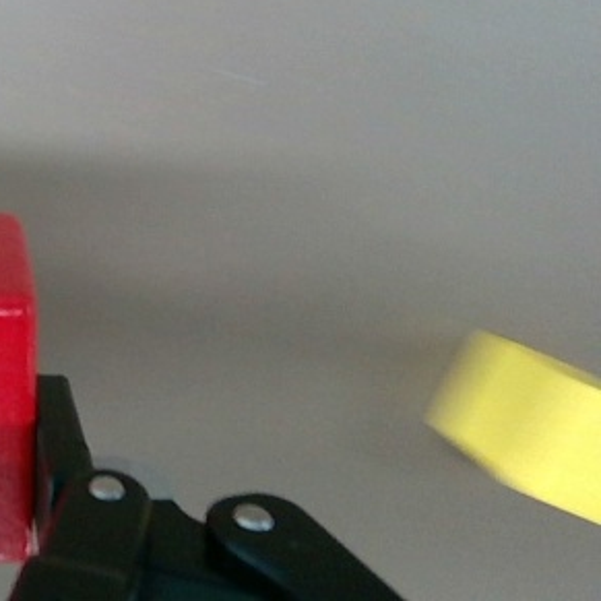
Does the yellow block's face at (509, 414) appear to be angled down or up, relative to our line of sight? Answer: up
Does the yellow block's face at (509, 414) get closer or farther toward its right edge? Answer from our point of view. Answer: closer
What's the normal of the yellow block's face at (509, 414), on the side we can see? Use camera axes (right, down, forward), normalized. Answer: (-0.80, -0.40, -0.45)
